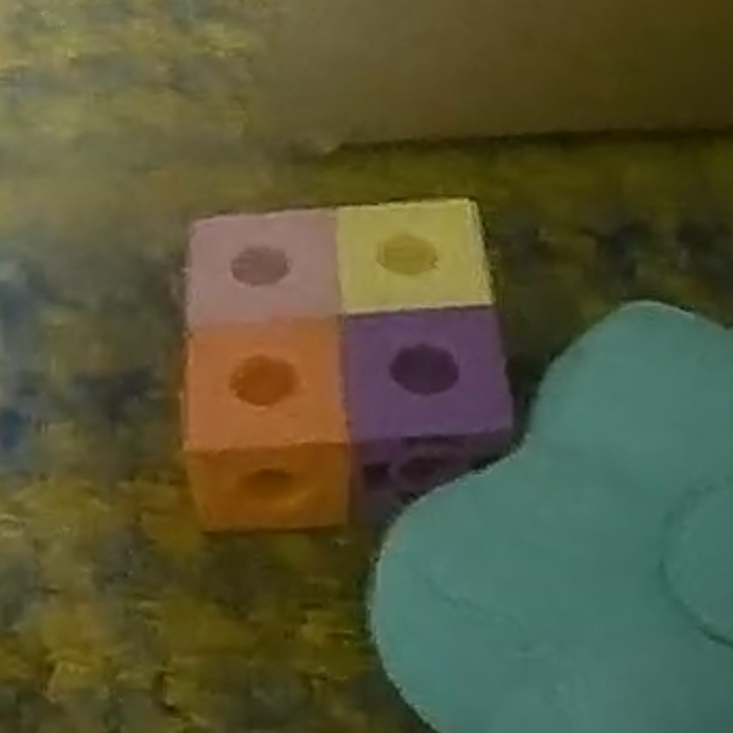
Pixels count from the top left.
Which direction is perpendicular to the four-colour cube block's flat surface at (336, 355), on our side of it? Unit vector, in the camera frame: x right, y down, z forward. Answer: x=-0.03, y=-0.61, z=-0.79
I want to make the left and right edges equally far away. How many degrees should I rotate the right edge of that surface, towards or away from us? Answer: turn it away from us by 4 degrees
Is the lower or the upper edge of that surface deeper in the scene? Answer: upper
